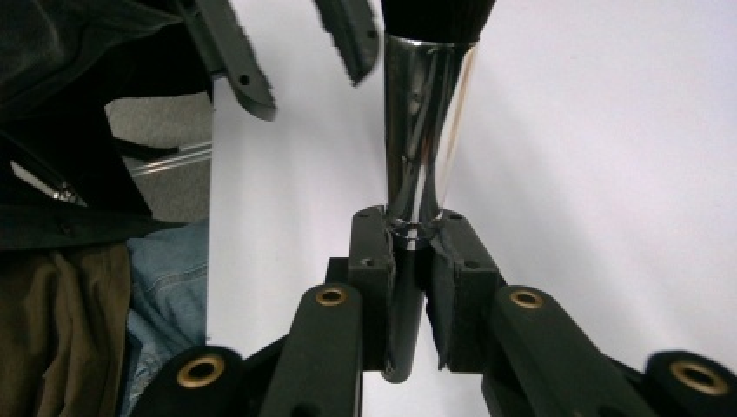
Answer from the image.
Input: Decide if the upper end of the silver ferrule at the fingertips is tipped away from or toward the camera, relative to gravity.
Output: Away
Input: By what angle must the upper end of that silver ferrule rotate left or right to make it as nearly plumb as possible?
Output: Turn it 7 deg left
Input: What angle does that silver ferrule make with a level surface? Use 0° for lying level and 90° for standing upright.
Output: 73 deg
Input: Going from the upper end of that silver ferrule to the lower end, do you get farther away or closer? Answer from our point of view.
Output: Farther away
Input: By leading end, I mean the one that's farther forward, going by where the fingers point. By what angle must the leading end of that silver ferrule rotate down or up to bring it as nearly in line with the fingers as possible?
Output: Turn it 68 deg up
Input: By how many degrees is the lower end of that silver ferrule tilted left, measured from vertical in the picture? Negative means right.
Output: 4
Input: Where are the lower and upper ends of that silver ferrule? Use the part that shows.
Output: (x=412, y=249) and (x=428, y=36)
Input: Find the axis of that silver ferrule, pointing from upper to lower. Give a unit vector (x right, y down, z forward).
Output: [0.02, 0.77, 0.64]
